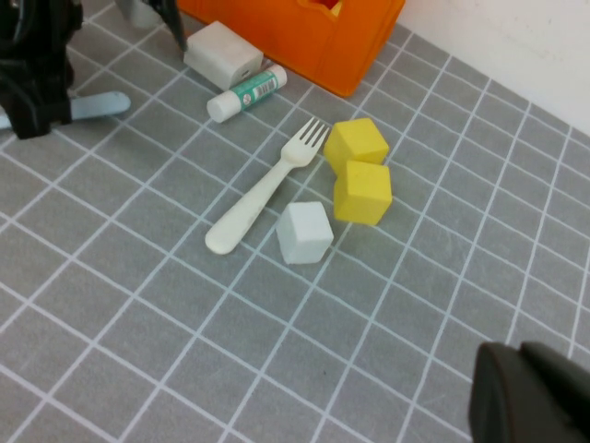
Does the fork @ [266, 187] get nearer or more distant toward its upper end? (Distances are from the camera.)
More distant.
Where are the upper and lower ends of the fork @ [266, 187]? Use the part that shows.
[322, 123] and [210, 250]
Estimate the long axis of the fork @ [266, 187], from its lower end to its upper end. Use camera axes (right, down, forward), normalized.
x=0.47, y=-0.61, z=0.64
